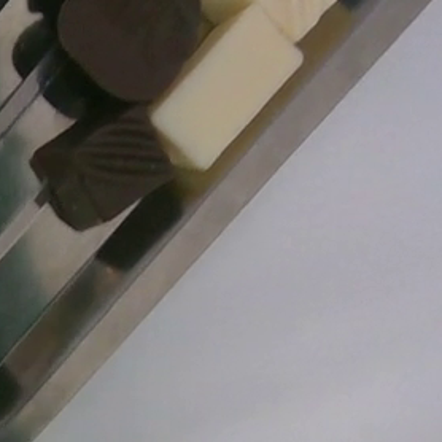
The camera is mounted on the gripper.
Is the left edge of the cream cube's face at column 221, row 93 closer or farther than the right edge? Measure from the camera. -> closer
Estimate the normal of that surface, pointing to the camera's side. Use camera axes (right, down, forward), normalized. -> (0.54, 0.04, -0.84)
